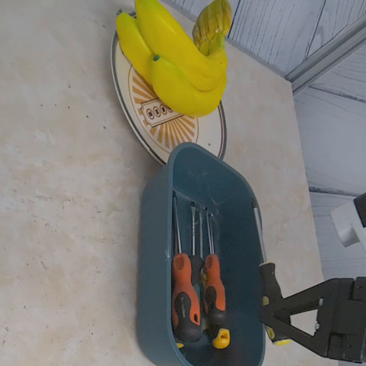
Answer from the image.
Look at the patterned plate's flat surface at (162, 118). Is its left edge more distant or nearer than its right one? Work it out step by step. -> Normal (right, down, forward): x=0.73, y=-0.35, z=-0.59
Result: nearer
